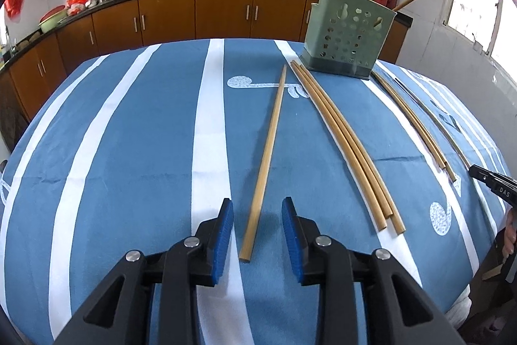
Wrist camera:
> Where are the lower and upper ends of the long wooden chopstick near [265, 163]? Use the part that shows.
[244, 262] and [285, 64]
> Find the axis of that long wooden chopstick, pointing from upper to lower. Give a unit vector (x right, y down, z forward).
[-0.18, 0.79, -0.58]
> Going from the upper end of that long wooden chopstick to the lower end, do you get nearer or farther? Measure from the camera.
nearer
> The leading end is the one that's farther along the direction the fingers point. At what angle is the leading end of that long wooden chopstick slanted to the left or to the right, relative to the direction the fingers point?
13° right
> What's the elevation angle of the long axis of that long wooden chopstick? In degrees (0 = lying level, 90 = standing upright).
0°
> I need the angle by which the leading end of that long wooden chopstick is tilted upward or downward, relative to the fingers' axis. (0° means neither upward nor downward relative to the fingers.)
33° up
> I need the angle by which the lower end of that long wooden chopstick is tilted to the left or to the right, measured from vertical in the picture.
12° left
